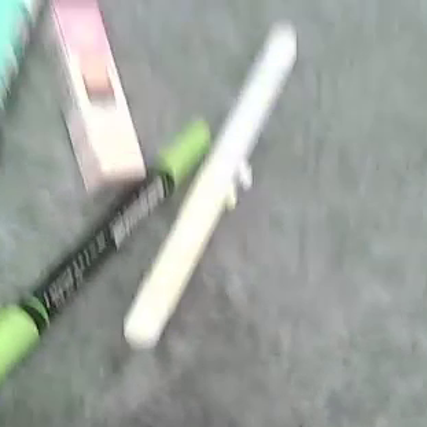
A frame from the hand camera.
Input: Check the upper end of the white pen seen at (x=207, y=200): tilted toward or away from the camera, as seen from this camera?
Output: away
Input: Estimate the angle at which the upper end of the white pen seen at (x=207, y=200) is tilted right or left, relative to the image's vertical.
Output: right by 26 degrees
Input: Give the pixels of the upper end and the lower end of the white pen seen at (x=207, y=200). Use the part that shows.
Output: (x=293, y=24) and (x=134, y=349)
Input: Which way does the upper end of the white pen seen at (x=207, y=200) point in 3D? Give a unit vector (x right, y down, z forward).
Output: [0.32, -0.73, 0.61]
